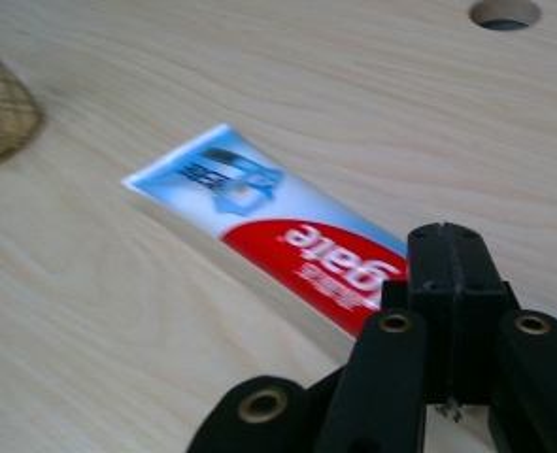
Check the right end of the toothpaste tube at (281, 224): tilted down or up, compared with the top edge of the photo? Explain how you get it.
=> Ends: right (391, 298); left (155, 138)
Result: Down.
